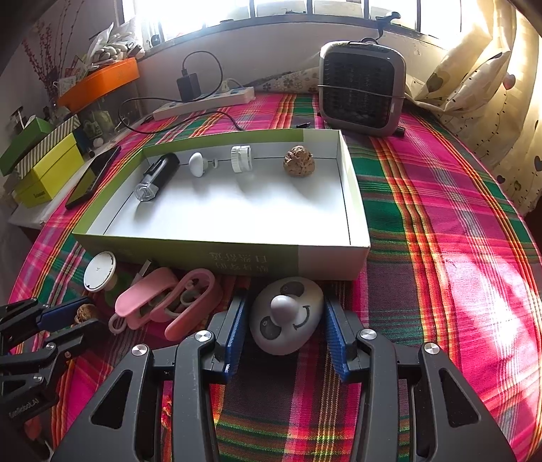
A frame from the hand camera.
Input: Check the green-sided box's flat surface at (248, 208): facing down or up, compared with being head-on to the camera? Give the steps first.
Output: Normal (right, down, forward): x=-0.11, y=-0.64, z=-0.76
Result: up
